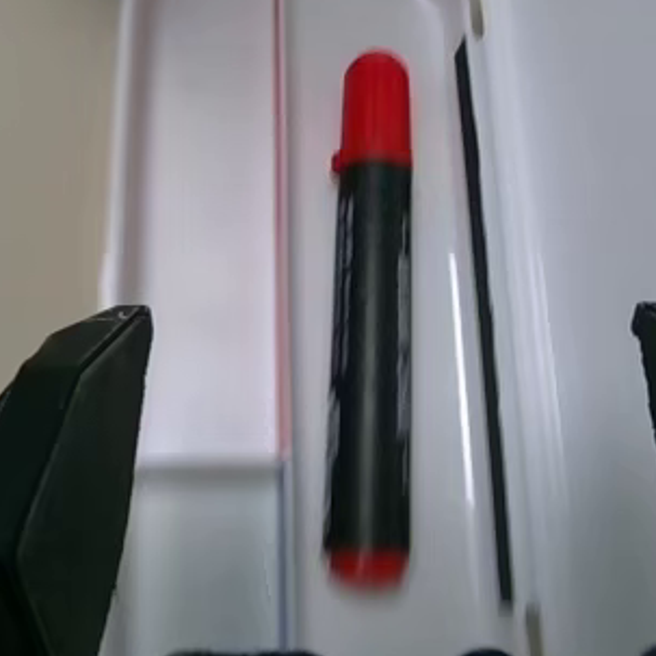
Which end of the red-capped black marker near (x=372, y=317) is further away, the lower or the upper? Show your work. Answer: Ends: upper (x=378, y=52); lower (x=365, y=587)
Axis, lower to upper (right, down, forward): x=0.04, y=-0.96, z=0.28
Result: the upper end
